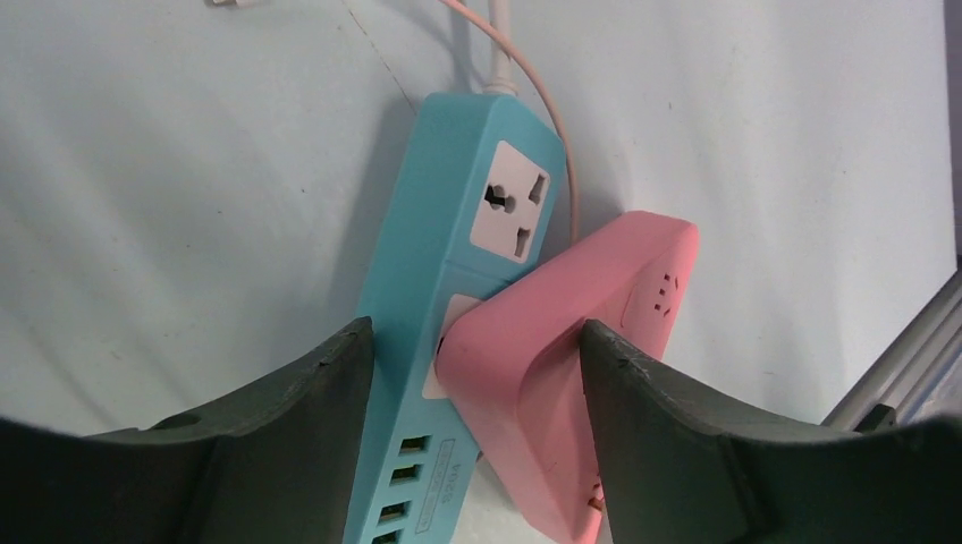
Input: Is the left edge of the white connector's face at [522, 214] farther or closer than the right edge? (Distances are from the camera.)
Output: closer
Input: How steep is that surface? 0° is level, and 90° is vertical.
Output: 19°
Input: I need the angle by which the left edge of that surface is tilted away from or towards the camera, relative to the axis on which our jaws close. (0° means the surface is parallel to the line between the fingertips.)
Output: 46° towards
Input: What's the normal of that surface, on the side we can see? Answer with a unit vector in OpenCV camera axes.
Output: x=0.72, y=0.23, z=-0.66
